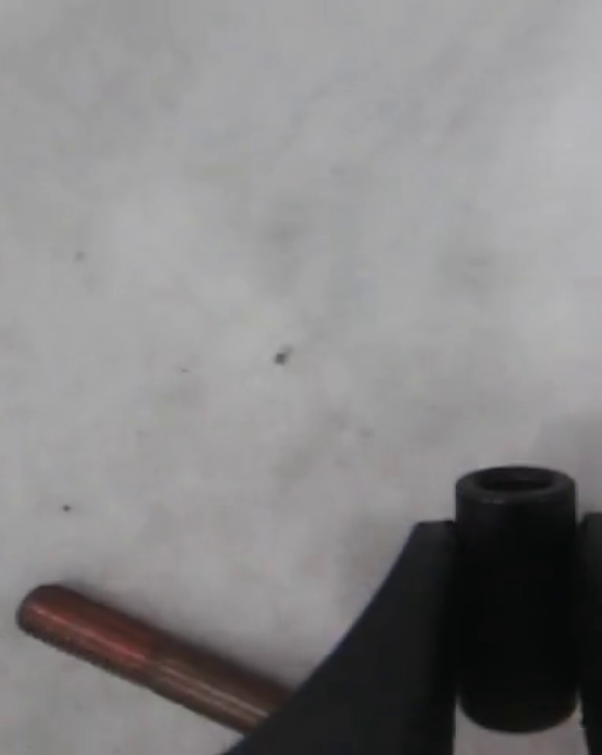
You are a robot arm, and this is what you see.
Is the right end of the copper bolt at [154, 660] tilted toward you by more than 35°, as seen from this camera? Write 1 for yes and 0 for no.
0
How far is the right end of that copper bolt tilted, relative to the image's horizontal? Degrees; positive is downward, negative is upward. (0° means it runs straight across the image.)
26
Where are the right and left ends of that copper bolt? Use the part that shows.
[277, 718] and [25, 598]
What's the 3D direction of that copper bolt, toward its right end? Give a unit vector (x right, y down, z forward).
(0.87, 0.42, -0.26)
